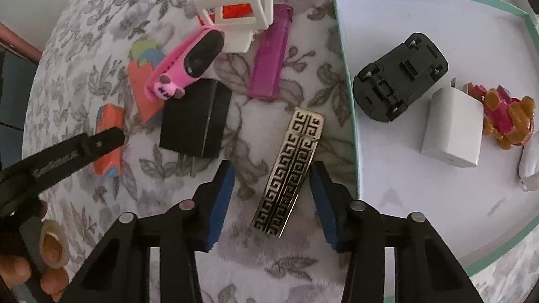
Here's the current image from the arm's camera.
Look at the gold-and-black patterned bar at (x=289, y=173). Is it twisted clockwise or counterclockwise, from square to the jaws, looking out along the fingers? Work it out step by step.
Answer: Ends: upper (x=309, y=110); lower (x=266, y=234)
Axis, lower to upper (right, down, forward): (0.33, -0.94, 0.03)
Fingers: (0.00, -0.44, 0.90)
Result: clockwise
